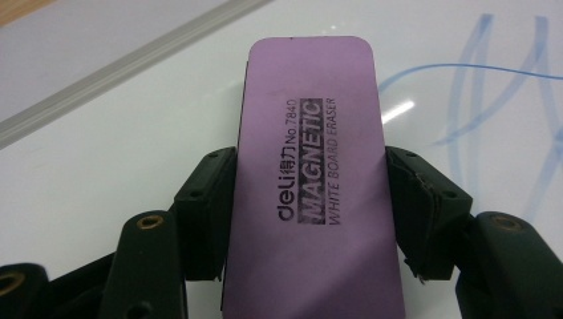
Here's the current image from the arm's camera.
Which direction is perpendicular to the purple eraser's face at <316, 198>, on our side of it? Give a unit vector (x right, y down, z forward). x=-0.04, y=-0.37, z=-0.93
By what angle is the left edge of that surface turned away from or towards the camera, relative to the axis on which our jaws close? Away by 2 degrees
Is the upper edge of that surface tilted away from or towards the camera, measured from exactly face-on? Away
